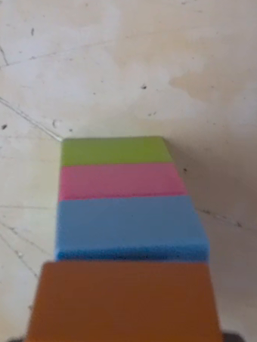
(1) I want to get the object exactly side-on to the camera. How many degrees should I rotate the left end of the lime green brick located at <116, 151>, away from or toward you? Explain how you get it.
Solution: Ends: left <61, 153>; right <172, 148>
Axis, right to left (right, down, forward): x=-0.99, y=0.05, z=-0.14
Result: Turn it away from me by 7°.
